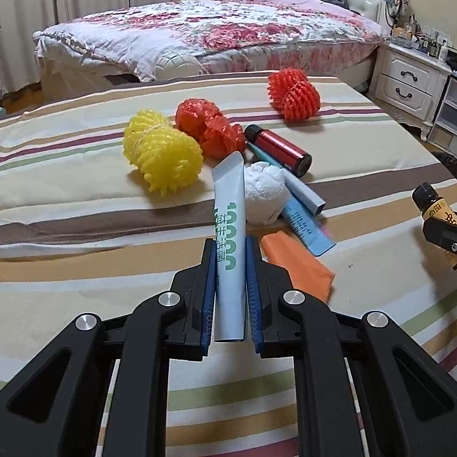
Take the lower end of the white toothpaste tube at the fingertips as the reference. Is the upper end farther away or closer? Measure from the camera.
Farther away
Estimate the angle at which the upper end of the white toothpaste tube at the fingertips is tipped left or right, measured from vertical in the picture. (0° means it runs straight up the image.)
0 deg
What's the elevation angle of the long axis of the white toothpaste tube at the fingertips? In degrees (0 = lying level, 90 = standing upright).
10 deg
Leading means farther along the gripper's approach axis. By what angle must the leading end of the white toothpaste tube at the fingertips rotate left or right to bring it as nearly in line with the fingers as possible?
0 deg
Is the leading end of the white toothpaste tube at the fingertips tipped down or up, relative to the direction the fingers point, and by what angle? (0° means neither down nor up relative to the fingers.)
Up by 37 deg
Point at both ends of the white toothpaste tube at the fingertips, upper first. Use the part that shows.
(230, 151) and (231, 341)
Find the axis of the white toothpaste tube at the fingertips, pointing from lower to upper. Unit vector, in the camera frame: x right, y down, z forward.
x=0.00, y=-0.89, z=0.46
